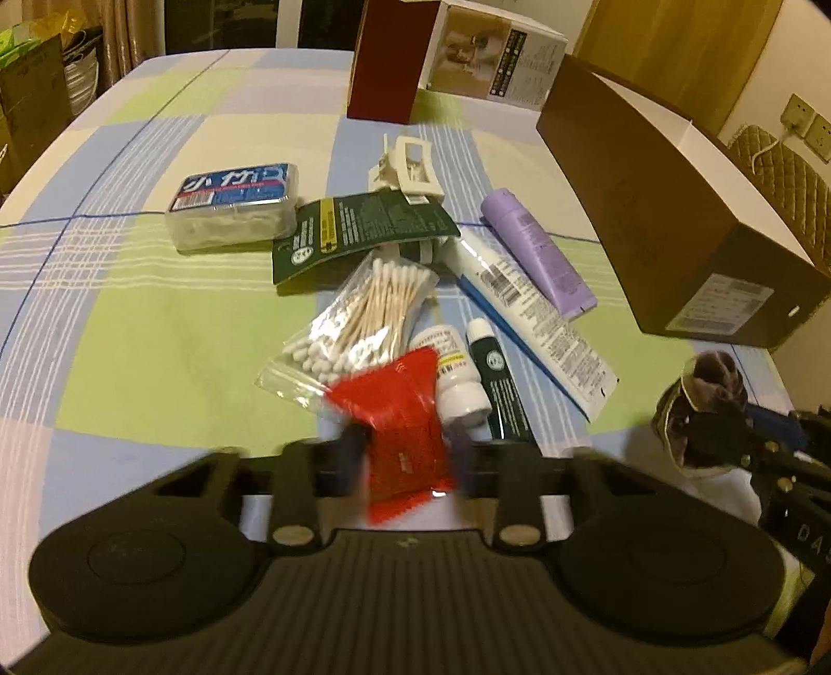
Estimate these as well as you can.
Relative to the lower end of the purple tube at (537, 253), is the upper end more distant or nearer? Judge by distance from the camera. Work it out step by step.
Ends: upper (491, 192); lower (581, 317)
Axis, lower to upper (right, down, forward): [-0.49, -0.84, 0.23]
Result: More distant.
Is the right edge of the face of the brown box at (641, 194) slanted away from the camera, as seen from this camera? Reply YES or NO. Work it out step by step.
Normal (right, down, forward): [-0.98, -0.07, -0.16]
Result: NO
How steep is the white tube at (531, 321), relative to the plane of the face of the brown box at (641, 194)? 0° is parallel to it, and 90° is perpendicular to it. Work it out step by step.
Ends: upper (448, 239); lower (609, 406)
Axis, lower to upper (right, down, forward): [-0.68, -0.72, 0.15]
Other normal: [-0.98, -0.07, -0.16]
Result: 44°.
